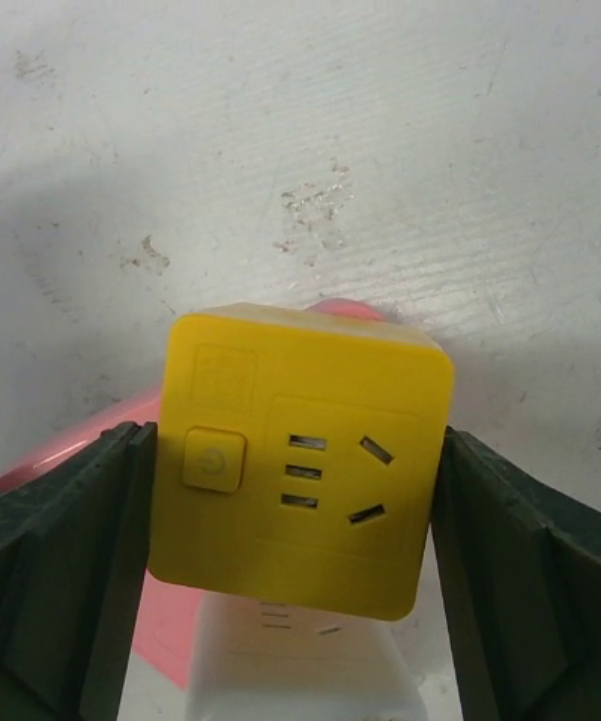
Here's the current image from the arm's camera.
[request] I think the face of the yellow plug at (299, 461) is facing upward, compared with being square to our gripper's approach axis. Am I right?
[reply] yep
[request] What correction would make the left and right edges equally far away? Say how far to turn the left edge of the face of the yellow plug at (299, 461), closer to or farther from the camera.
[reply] turn it 5 degrees closer to the camera
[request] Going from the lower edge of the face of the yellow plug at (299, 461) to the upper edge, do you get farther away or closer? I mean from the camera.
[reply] closer
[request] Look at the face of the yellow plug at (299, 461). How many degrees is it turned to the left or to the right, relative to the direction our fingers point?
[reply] 7 degrees left
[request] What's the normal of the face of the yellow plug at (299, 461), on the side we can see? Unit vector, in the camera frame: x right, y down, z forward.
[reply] [-0.09, 0.14, -0.99]
